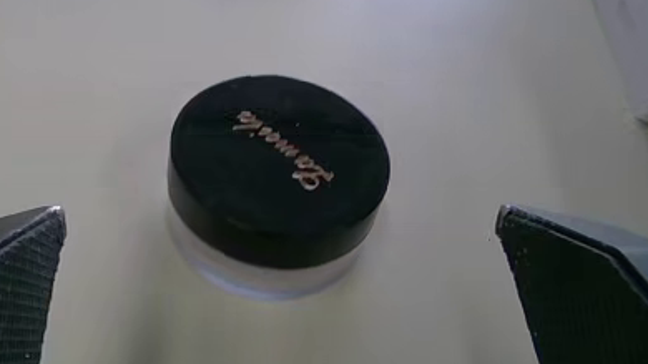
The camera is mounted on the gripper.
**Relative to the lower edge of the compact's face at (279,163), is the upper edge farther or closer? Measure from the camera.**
farther

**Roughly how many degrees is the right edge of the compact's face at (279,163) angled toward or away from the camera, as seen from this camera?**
away by 8°

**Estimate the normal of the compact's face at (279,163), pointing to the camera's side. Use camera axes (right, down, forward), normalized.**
x=0.16, y=-0.61, z=-0.78

